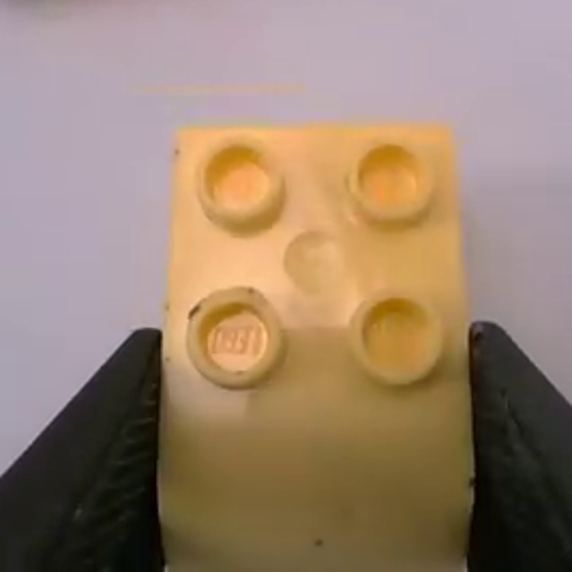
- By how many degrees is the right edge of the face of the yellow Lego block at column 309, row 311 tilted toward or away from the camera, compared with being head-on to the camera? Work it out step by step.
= Normal (right, down, forward): x=-0.03, y=-0.11, z=-0.99
Result: 0 deg
